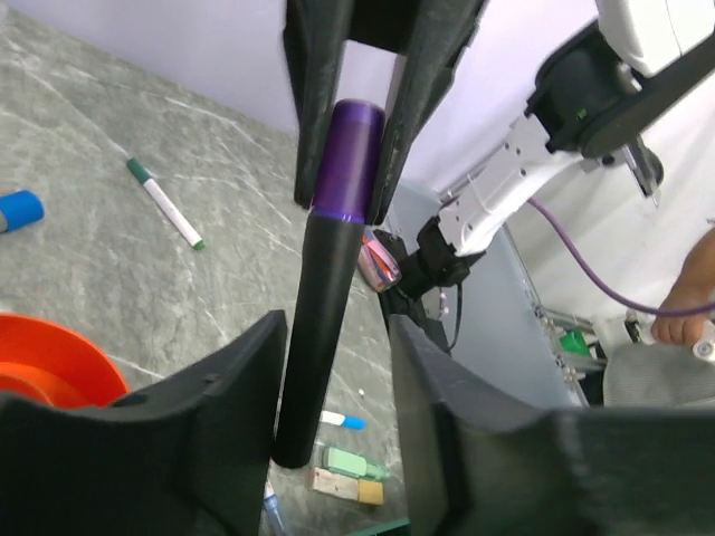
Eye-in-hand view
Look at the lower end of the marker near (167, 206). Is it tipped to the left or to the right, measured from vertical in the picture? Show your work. Ends: lower (202, 249); upper (129, 159)
Result: right
